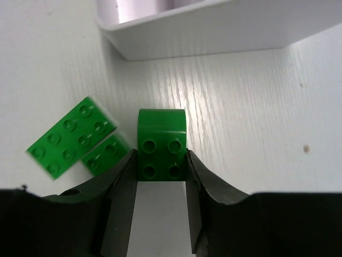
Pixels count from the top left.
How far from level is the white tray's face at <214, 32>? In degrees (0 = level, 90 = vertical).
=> 87 degrees.
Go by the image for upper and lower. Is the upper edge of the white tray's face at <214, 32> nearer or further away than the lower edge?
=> Nearer.
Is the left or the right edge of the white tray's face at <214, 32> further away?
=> Right.
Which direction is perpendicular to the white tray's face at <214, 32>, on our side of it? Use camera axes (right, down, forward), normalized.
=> x=0.10, y=0.99, z=0.12
